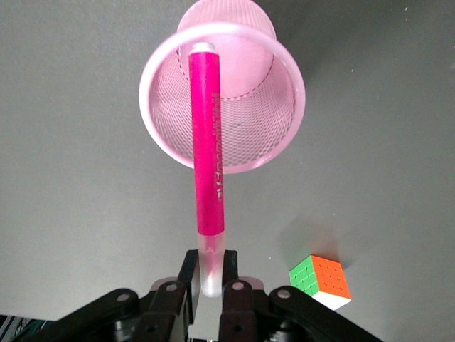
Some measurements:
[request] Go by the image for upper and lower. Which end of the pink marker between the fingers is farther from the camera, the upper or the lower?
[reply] The lower end.
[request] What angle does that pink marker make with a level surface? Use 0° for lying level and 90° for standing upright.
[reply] 27 deg.
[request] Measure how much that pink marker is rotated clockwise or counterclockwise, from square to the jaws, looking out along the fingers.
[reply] 0 deg.
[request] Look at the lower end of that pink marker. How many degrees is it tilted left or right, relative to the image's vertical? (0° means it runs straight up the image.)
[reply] Right by 3 deg.
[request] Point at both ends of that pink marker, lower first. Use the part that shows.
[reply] x=214, y=296 and x=202, y=42
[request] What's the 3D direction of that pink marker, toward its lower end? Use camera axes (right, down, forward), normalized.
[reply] (0.03, 0.97, 0.24)
